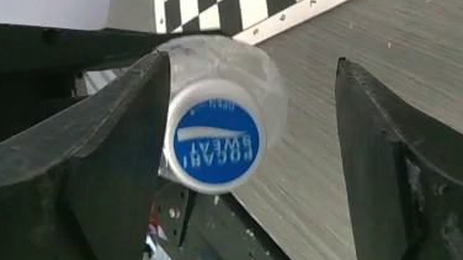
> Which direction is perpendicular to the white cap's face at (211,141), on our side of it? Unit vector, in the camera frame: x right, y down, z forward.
(0.16, 0.22, -0.96)
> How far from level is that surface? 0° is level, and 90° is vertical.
68 degrees.
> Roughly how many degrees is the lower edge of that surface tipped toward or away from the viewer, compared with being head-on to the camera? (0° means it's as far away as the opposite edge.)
14 degrees away from the viewer.
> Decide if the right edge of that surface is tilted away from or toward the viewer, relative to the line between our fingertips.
Away from the viewer.
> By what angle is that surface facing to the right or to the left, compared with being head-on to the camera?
7 degrees to the right.
